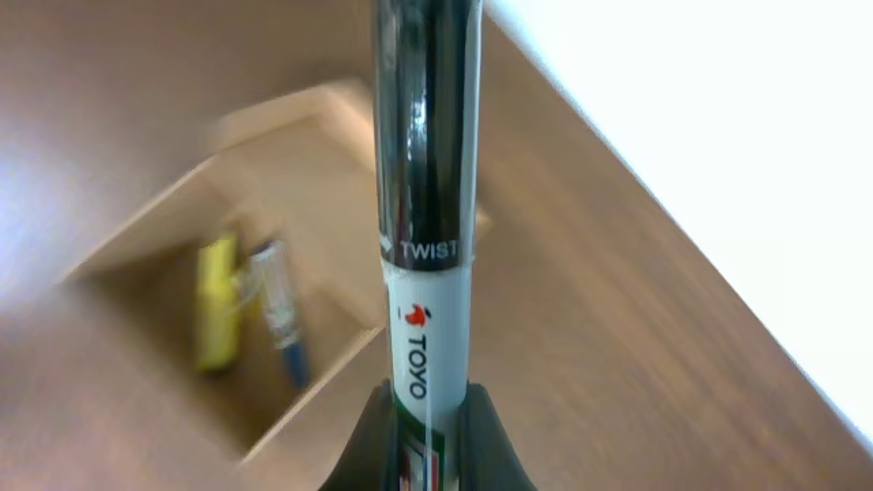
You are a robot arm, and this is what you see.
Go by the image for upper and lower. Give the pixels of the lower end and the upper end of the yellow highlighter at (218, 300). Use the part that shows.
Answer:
(217, 370) and (219, 231)
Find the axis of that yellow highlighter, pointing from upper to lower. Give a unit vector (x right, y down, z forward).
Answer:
[0.08, 0.98, -0.21]
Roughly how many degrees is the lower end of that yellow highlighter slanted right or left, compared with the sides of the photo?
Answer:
left by 1°
